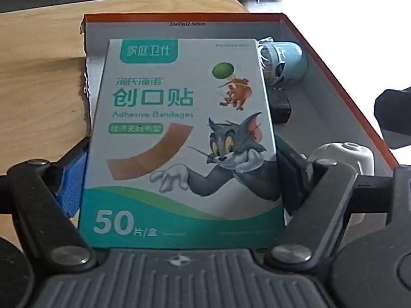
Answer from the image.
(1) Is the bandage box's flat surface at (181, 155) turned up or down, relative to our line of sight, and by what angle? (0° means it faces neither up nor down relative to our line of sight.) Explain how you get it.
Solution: Normal (right, down, forward): x=0.04, y=-0.50, z=-0.87
Result: 30° up
